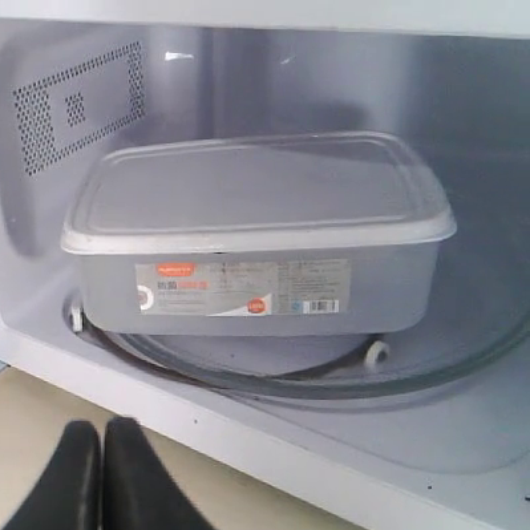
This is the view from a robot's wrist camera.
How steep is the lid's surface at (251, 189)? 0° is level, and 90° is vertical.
3°

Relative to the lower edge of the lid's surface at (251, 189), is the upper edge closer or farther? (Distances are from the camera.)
farther

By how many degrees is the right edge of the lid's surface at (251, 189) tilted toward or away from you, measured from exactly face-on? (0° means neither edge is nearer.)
toward by 4°

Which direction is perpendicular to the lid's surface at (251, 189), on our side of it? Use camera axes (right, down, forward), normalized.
[0.00, -0.86, -0.51]

